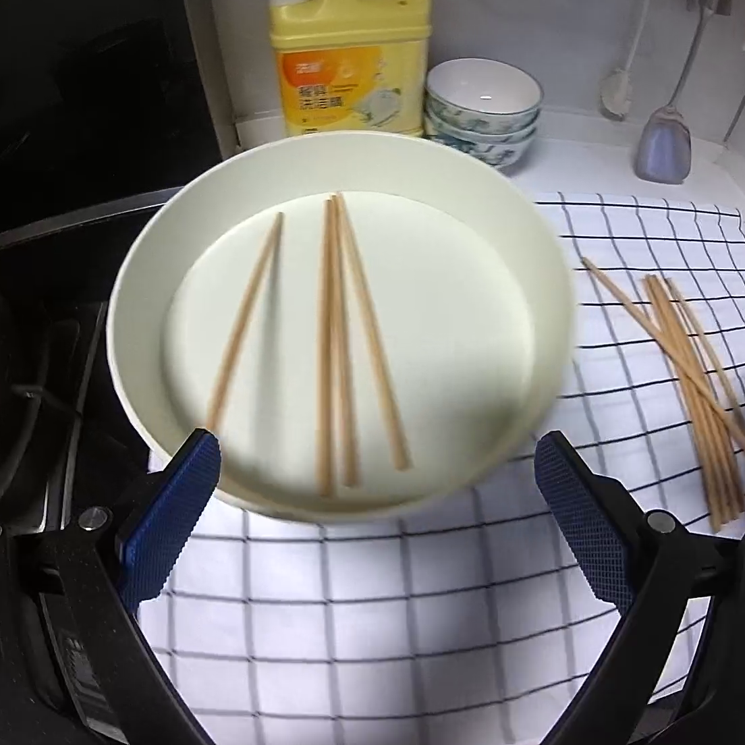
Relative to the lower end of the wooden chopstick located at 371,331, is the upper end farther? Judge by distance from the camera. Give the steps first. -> Ends: upper 339,193; lower 405,469
Axis, lower to upper (right, down, forward): x=-0.20, y=-0.88, z=0.42
Result: yes
